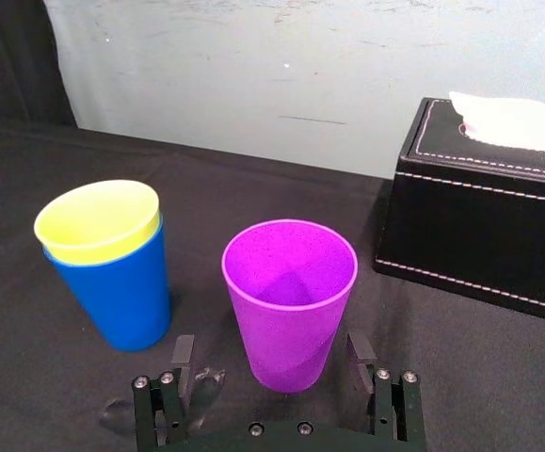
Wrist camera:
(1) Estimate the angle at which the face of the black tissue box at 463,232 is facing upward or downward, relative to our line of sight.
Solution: Downward by 34°.
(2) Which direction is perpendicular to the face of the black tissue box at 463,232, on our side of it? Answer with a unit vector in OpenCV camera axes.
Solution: x=-0.41, y=0.55, z=-0.73
